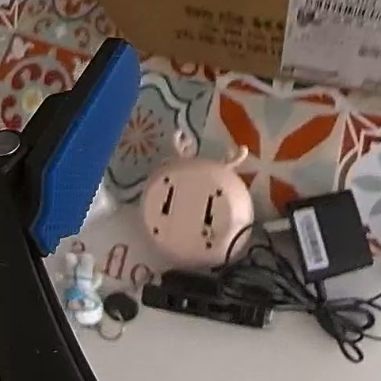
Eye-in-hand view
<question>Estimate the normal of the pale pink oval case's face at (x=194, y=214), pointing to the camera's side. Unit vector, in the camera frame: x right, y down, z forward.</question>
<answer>[-0.32, -0.03, -0.95]</answer>
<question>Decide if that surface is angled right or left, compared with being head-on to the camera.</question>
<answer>left</answer>
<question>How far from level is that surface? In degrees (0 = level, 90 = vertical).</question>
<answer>7°</answer>
